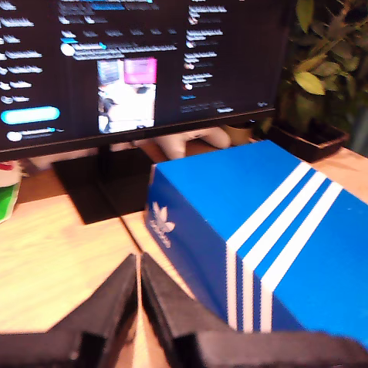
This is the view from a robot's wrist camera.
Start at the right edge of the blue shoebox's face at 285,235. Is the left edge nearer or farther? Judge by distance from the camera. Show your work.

Normal (right, down, forward): (0.13, -0.82, -0.55)
Result: nearer

